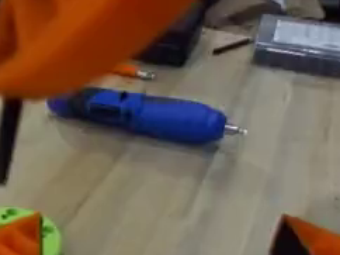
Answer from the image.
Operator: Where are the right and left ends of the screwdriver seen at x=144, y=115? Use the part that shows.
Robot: x=246, y=133 and x=48, y=98
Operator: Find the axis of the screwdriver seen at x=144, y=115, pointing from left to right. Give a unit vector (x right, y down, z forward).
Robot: [0.97, 0.20, -0.14]
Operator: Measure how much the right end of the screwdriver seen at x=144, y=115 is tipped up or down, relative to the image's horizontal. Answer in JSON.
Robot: {"direction": "down", "degrees": 10}
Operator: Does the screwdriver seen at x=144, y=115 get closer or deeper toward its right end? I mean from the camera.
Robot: Closer
